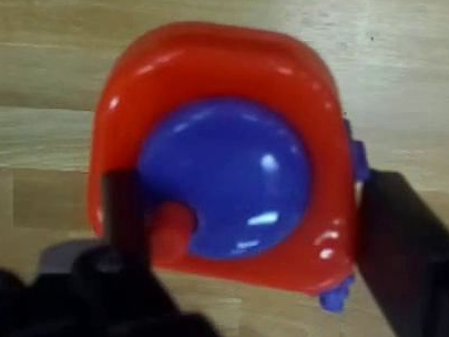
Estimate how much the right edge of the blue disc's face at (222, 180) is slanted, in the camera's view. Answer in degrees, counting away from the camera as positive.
3
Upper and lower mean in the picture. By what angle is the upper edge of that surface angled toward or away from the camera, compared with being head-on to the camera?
19° toward
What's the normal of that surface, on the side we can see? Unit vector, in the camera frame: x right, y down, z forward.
x=0.06, y=0.31, z=-0.95
